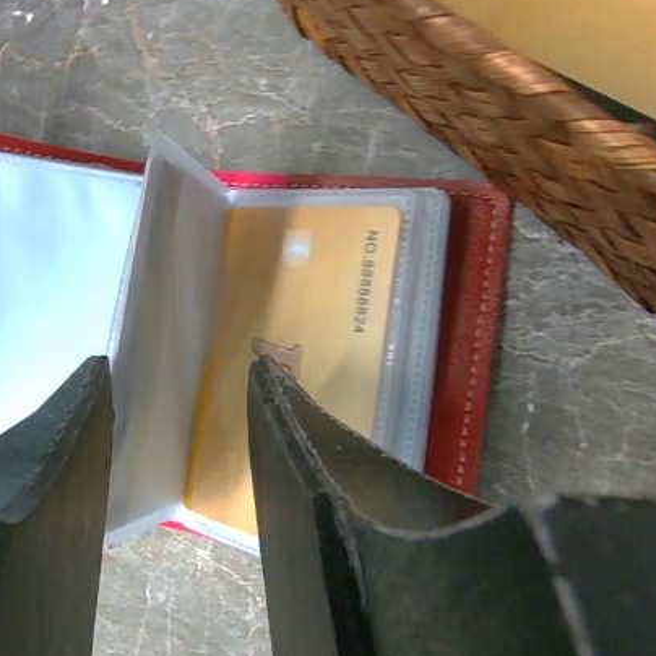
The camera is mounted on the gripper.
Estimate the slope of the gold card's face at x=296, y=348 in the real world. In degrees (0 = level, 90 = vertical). 2°
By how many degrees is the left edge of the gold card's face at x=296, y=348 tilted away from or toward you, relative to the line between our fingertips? 27° away
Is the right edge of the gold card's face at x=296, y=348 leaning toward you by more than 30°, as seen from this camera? no
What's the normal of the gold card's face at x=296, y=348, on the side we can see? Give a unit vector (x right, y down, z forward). x=-0.28, y=-0.01, z=-0.96
